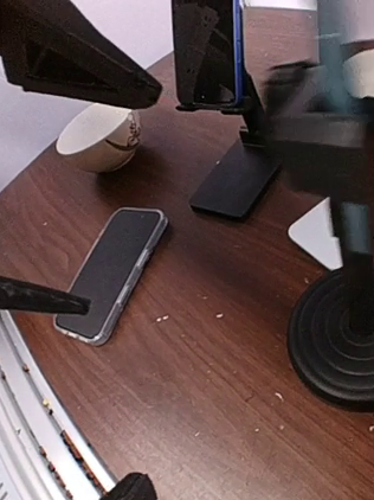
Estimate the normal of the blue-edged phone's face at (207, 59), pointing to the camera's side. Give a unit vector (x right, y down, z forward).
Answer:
[-0.66, 0.46, -0.59]
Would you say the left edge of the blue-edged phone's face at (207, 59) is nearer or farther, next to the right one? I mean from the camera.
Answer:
Farther
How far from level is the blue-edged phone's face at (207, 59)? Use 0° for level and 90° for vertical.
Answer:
66 degrees
